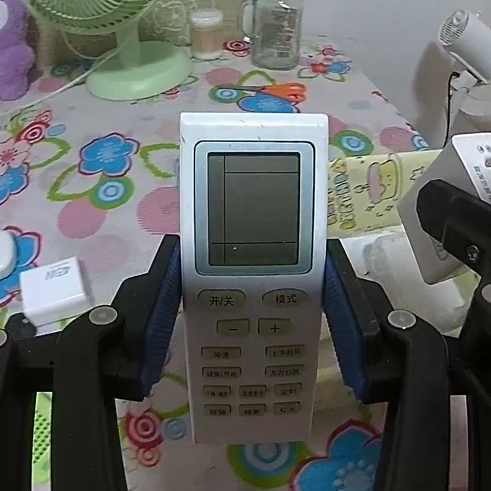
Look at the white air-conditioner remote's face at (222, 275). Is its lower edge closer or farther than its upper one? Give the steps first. Normal (right, down, forward): (0.06, 0.26, -0.96)
Result: Farther.
